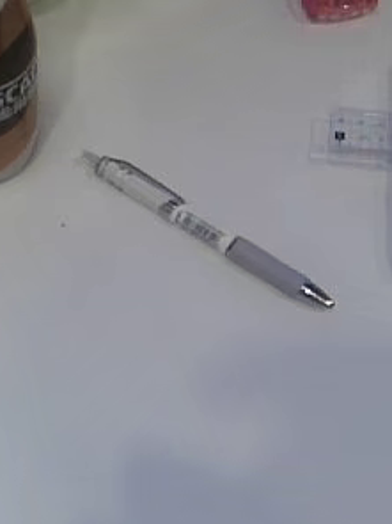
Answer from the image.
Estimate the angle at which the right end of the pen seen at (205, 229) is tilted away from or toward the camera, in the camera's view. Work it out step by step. Ends: right (331, 309); left (85, 152)
Axis, left to right (right, down, forward): [0.79, 0.55, -0.26]
Result: 16° toward.
